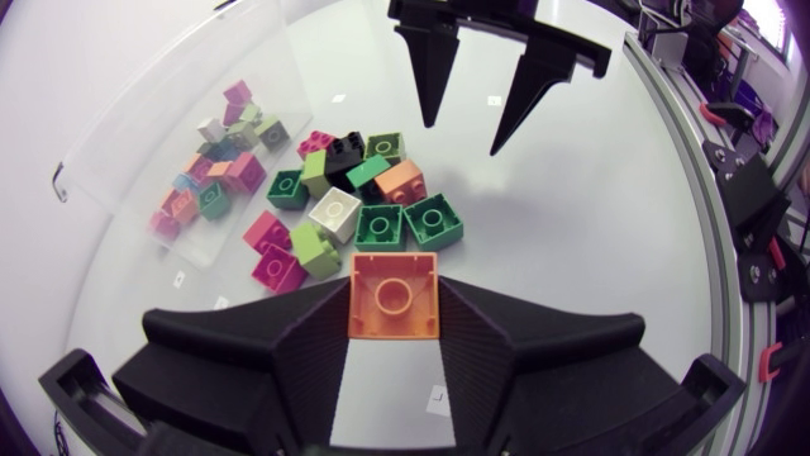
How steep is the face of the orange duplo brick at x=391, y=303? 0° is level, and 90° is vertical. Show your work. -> Normal (right, down, forward): [0.03, -0.27, -0.96]
Up: [-0.19, -0.50, -0.85]
Result: 19°
